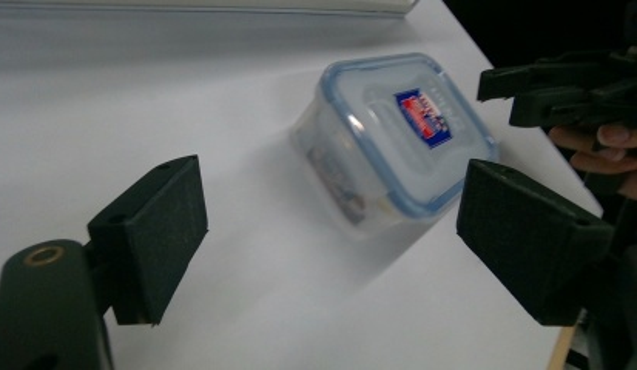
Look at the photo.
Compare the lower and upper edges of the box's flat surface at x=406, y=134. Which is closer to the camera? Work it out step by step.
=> Normal (right, down, forward): [0.52, -0.42, -0.75]
Result: lower
